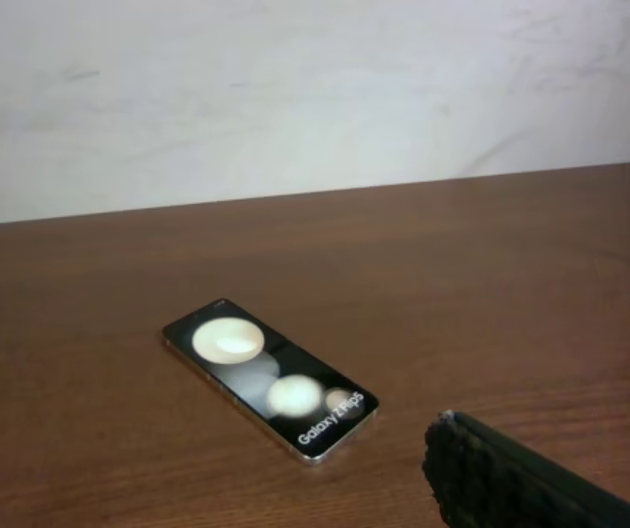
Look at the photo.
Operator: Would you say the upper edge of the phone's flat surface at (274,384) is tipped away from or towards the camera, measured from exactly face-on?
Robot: Away from the camera
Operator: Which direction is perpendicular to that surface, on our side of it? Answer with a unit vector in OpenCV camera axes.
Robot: [0.06, -0.86, -0.50]
